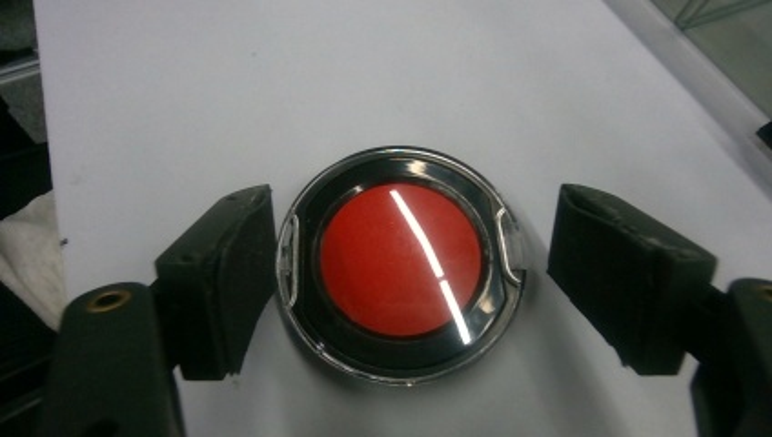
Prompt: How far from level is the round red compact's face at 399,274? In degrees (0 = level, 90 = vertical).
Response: 3 degrees

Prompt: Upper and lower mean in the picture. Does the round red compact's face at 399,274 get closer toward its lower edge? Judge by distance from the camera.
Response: yes

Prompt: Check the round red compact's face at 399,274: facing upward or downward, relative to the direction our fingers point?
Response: up

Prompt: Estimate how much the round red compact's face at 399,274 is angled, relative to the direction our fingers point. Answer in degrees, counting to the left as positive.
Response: 0

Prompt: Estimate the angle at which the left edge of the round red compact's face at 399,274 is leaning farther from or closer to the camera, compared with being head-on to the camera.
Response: 3 degrees closer

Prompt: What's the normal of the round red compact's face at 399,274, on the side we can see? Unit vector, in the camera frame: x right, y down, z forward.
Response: (0.02, -0.35, -0.94)

